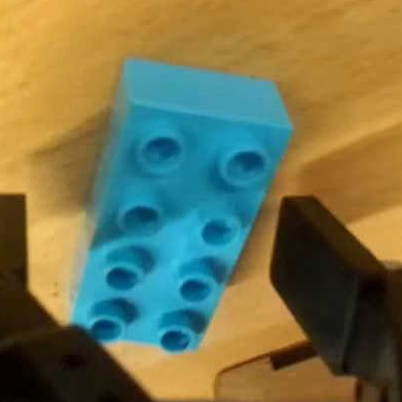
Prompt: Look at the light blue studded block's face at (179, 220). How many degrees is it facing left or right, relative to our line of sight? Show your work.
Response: Normal (right, down, forward): x=0.13, y=0.59, z=-0.80
Result: 8° right

